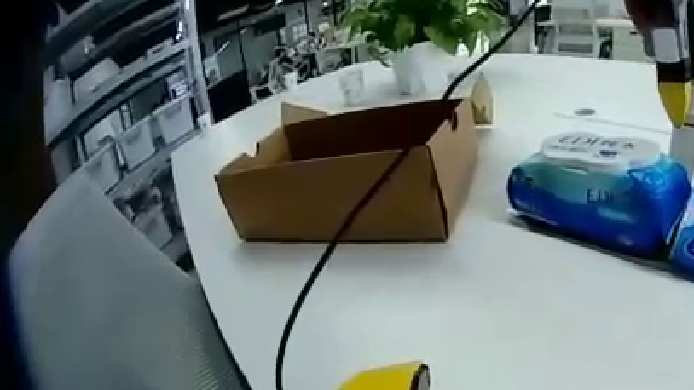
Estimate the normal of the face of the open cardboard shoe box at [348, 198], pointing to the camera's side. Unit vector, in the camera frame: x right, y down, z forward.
x=-0.44, y=0.51, z=-0.74

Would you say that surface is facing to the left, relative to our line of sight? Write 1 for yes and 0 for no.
1

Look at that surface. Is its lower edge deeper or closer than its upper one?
Deeper

